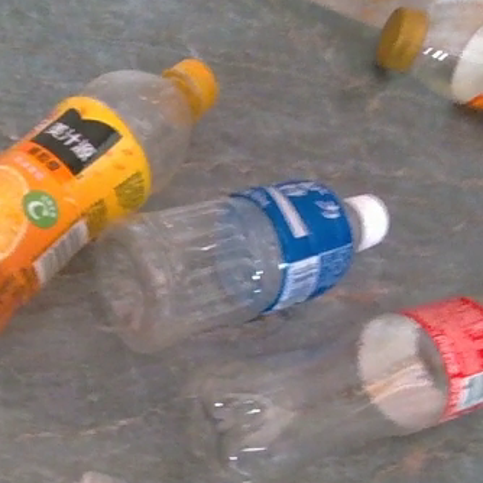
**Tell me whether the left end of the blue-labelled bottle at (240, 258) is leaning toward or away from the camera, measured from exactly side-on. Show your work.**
Ends: left (103, 303); right (387, 211)
Axis, right to left (right, down, forward): (-0.82, 0.25, -0.51)
Result: toward the camera

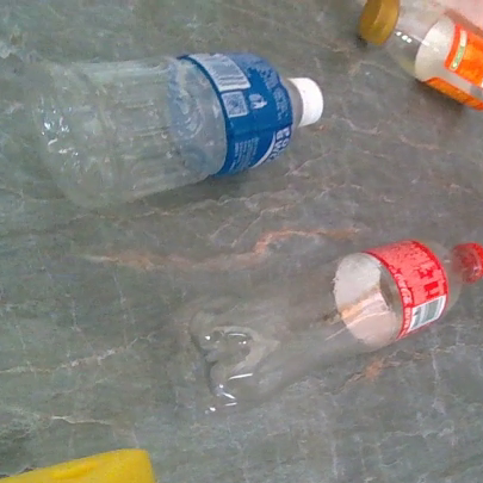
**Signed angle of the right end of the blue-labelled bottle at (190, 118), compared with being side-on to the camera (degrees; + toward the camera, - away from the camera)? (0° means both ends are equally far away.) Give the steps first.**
Ends: right (322, 98); left (37, 142)
Axis, left to right (right, down, forward): (0.80, -0.32, 0.51)
Result: -32

